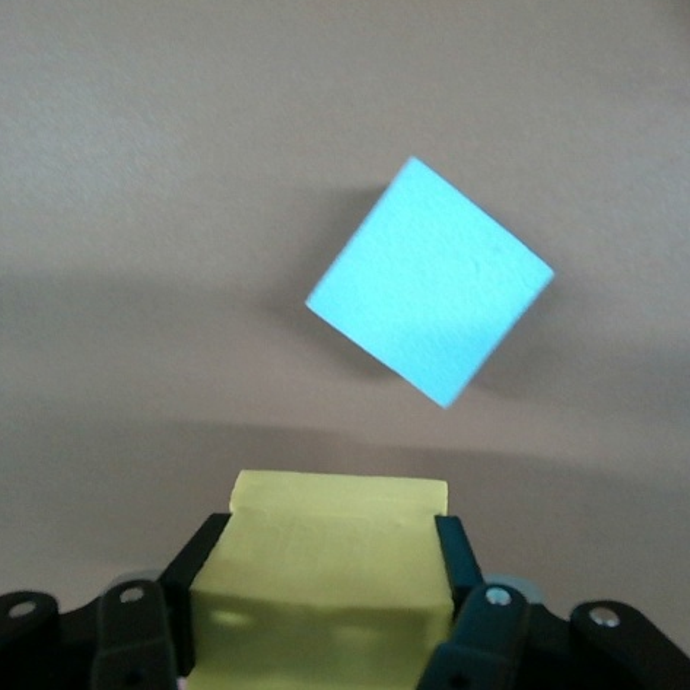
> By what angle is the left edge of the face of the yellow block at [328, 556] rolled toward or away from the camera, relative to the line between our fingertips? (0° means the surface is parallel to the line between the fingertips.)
3° toward the camera
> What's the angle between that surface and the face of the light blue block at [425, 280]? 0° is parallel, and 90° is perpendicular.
77°
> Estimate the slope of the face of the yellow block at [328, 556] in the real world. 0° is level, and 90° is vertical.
80°
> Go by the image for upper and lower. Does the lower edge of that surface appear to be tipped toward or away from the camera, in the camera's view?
Toward the camera
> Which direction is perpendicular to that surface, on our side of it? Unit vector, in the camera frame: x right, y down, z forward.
x=0.03, y=-0.95, z=-0.31
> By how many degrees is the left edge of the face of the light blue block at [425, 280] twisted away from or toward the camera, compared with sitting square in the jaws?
1° away from the camera
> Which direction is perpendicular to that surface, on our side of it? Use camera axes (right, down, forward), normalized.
x=-0.07, y=0.08, z=-0.99
